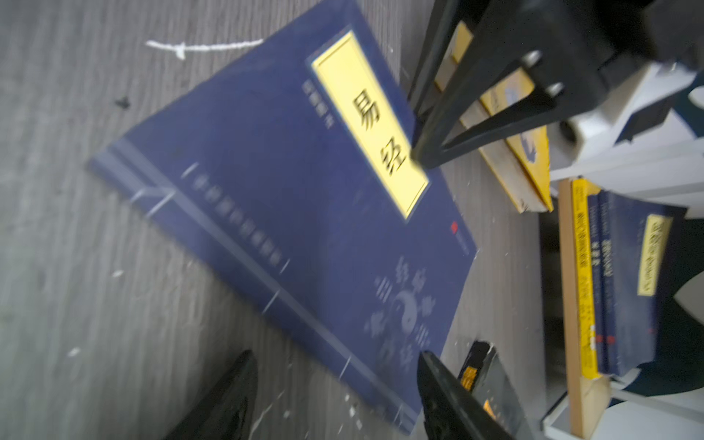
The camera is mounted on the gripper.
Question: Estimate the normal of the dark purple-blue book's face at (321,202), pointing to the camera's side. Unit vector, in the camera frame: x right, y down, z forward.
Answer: x=0.63, y=-0.05, z=-0.78

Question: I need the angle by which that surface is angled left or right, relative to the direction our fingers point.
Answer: Right by 38 deg.

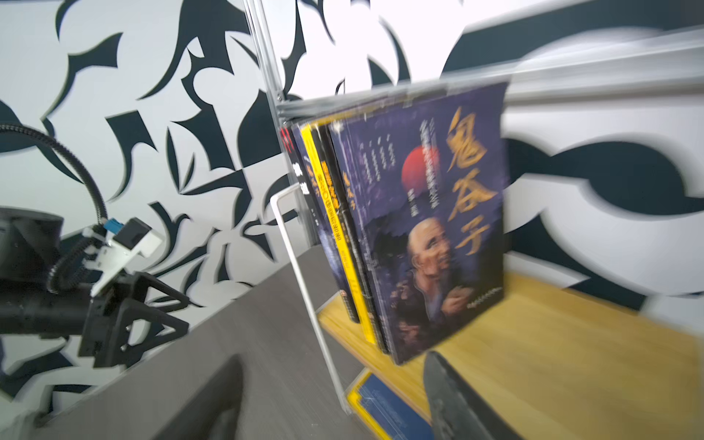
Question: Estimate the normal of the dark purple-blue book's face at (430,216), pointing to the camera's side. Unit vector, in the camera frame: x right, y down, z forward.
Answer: x=0.42, y=0.19, z=-0.89

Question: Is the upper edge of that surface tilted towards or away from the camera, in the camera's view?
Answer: Towards.

